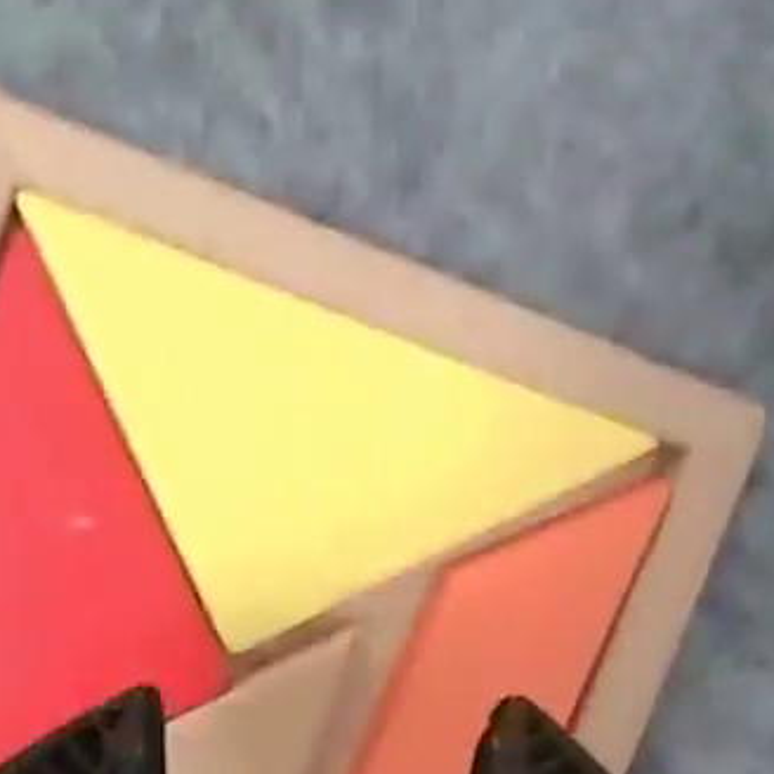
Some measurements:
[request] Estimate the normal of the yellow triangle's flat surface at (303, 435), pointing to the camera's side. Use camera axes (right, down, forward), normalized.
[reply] [0.27, -0.06, -0.96]
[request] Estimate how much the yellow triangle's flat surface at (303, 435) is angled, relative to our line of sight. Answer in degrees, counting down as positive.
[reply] -1
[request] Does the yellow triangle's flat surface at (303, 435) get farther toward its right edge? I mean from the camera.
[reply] yes
